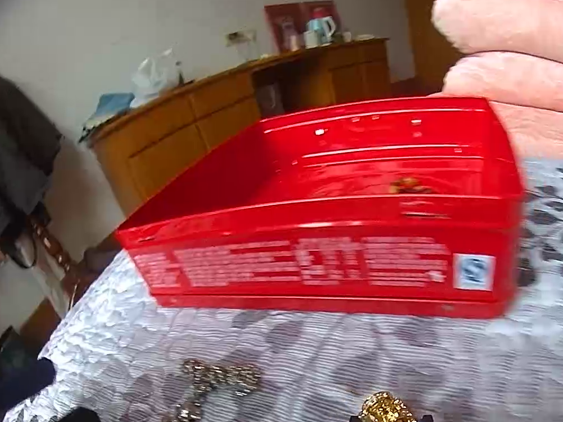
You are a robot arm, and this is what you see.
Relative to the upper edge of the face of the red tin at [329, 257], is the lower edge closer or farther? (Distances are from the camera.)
farther
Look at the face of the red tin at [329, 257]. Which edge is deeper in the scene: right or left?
left
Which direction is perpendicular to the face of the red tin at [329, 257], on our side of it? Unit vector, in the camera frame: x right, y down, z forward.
(-0.39, 0.50, -0.77)
